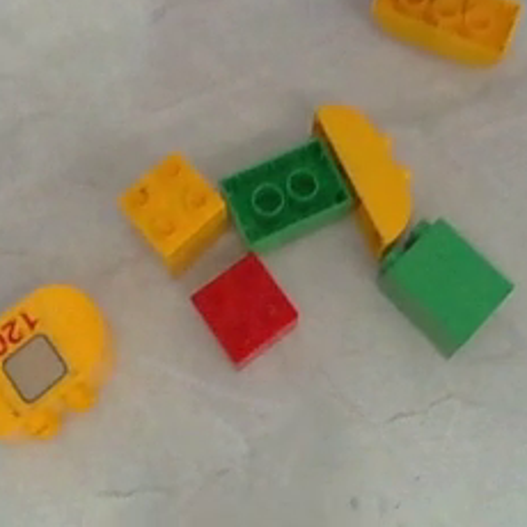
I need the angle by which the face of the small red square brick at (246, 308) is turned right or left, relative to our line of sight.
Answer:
1 deg right
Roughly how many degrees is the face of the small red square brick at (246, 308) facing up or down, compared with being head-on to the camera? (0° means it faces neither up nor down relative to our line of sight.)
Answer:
11 deg up
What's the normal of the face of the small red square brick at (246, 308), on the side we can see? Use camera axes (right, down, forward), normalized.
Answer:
(0.04, -0.23, -0.97)
